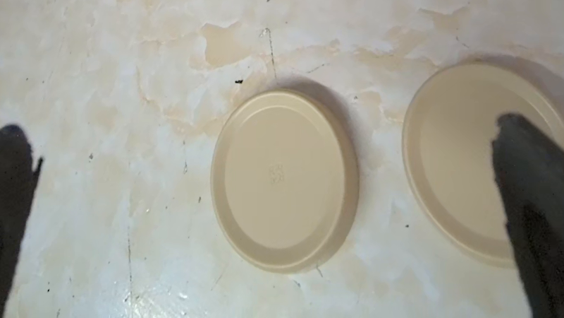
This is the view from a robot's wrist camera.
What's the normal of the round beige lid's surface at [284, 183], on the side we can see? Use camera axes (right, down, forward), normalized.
(-0.40, 0.00, -0.92)

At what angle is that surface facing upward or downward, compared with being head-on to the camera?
Down by 2 degrees.

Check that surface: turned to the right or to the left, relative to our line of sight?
Left.

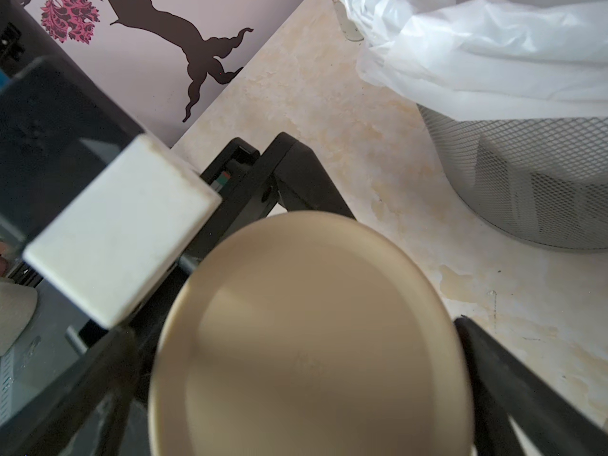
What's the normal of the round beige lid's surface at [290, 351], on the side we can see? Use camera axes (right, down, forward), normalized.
(-0.05, -0.18, -0.98)

